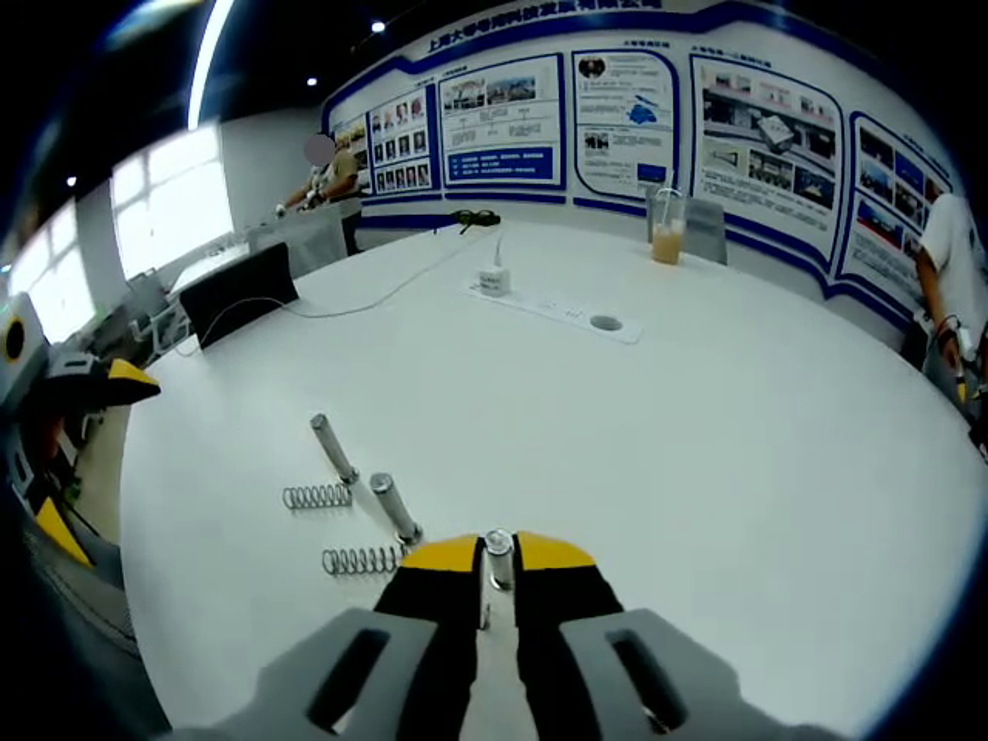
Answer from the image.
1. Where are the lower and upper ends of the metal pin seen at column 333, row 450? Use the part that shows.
column 353, row 483 and column 314, row 415
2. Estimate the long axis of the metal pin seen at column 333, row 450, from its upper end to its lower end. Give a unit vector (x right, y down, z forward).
(0.06, 0.81, 0.58)
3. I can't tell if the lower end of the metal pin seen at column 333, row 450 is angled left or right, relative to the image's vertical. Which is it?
Right
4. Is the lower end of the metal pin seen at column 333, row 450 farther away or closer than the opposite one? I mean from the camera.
Farther away
